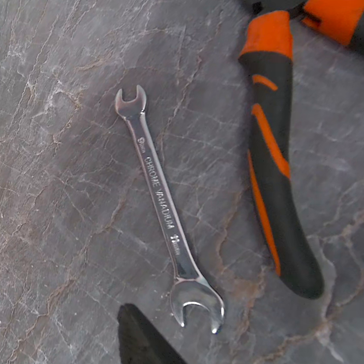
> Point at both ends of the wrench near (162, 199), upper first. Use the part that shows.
(125, 87) and (206, 334)
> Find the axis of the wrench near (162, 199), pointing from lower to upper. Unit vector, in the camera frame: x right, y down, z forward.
[-0.30, -0.93, 0.20]
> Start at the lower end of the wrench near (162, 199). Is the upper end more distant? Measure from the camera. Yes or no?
yes
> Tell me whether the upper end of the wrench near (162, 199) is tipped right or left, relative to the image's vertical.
left
